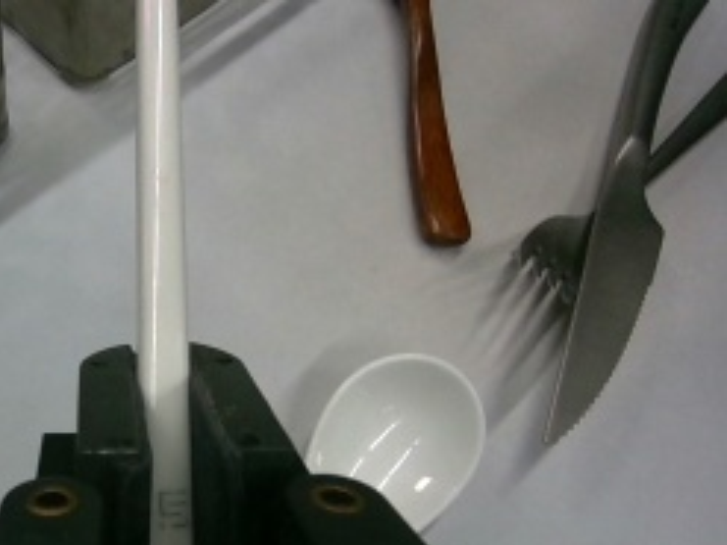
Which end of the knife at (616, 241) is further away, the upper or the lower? upper
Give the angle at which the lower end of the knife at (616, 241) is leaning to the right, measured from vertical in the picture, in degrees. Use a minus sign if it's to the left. -11
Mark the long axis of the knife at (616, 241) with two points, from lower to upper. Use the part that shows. (578, 449) and (664, 0)
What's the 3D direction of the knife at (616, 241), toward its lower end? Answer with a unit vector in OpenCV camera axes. [-0.25, 0.74, -0.63]
